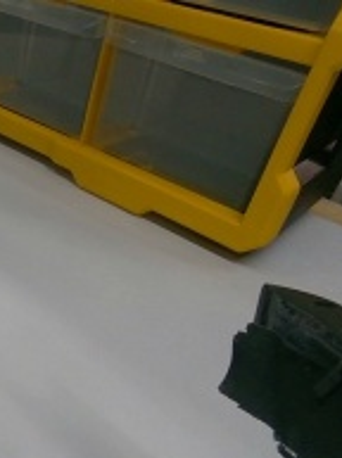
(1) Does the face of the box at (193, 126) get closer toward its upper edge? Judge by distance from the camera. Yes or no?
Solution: yes
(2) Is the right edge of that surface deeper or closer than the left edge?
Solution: closer
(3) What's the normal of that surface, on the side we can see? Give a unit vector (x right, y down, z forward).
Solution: (-0.49, 0.31, -0.81)
